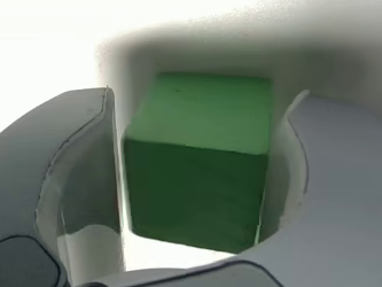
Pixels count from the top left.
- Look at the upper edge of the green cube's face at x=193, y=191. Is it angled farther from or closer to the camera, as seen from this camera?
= closer to the camera
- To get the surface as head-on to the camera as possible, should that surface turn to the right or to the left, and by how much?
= turn it 9° to the right
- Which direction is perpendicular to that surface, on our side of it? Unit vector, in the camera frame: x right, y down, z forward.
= x=-0.13, y=0.48, z=-0.87
